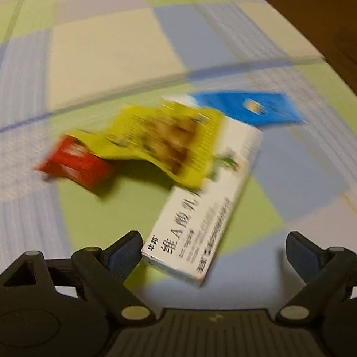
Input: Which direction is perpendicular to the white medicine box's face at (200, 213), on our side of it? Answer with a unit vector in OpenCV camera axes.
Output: [0.10, -0.42, -0.90]
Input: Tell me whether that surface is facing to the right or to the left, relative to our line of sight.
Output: to the right
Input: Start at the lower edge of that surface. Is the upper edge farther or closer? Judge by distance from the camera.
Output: farther
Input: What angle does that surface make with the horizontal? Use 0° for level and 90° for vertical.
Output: 5 degrees
